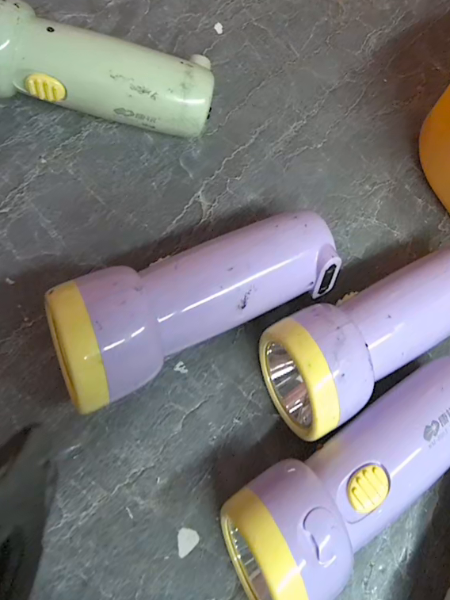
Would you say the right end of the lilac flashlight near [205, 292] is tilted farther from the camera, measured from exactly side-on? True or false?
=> true
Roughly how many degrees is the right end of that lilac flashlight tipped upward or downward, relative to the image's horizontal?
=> 25° upward
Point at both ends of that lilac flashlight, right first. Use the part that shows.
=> [331, 233] and [58, 360]
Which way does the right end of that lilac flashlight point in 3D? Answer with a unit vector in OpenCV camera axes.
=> (0.86, -0.37, 0.36)
